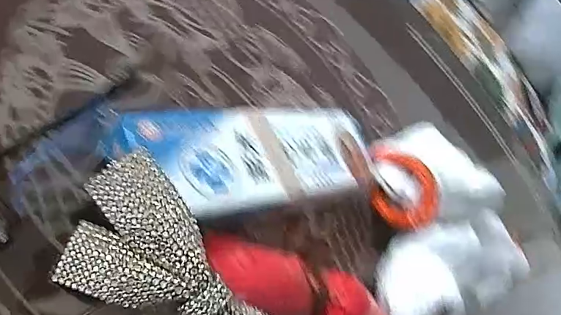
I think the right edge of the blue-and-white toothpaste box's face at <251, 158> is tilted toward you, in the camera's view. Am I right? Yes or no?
no
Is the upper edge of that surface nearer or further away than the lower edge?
further away
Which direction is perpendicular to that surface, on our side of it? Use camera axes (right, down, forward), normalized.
[0.63, -0.44, -0.64]
